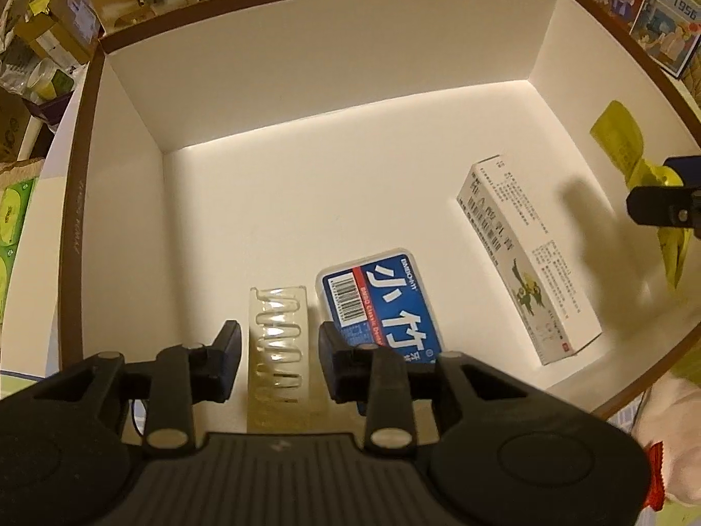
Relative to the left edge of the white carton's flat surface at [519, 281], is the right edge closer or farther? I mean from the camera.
closer

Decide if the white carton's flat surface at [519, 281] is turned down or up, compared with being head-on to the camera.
down

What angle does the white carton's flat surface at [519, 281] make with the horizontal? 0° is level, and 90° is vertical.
89°

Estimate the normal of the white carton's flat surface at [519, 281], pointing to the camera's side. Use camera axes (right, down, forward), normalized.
(-0.92, 0.34, -0.19)

